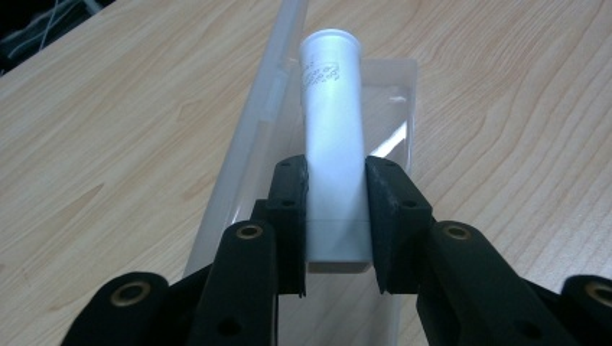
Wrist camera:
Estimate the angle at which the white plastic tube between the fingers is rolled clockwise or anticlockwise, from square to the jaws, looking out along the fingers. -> 1° anticlockwise.
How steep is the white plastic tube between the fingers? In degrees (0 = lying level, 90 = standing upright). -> 8°.
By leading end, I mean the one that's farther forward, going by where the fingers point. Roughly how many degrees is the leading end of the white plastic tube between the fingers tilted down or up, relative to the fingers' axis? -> 52° up.
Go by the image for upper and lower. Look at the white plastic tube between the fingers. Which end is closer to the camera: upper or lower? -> The lower end.
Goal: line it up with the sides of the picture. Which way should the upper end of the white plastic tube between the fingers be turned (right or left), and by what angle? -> Turn it 3° right.
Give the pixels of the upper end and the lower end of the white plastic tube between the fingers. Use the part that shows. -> [329, 29] and [339, 272]
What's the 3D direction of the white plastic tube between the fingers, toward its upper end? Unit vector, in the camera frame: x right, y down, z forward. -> (-0.01, -0.94, 0.34)
